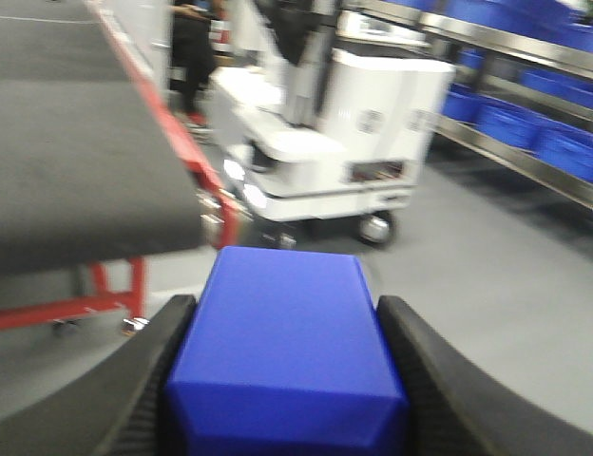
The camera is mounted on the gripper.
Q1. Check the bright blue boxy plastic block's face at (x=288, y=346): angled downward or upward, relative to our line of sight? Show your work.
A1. Normal (right, down, forward): (0.09, -0.94, -0.34)
Result: up

